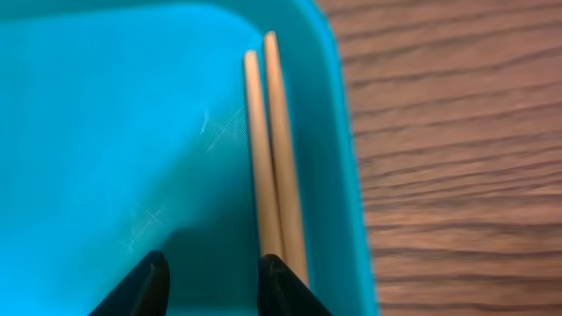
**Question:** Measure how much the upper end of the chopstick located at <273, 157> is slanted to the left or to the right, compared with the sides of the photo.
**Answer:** 6° to the left

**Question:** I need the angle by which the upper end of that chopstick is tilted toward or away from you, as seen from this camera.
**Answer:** 7° away from me

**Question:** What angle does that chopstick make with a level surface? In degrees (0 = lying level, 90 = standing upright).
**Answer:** 2°

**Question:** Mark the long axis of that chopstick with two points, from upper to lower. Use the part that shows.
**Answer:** <261, 33> and <286, 286>

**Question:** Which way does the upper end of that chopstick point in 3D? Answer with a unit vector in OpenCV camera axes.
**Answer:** [-0.10, -0.99, 0.10]

